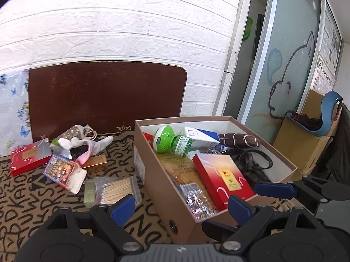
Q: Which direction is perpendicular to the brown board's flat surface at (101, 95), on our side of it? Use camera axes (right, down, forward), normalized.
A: x=0.44, y=0.43, z=-0.78
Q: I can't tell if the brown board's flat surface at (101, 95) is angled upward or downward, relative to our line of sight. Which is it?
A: down
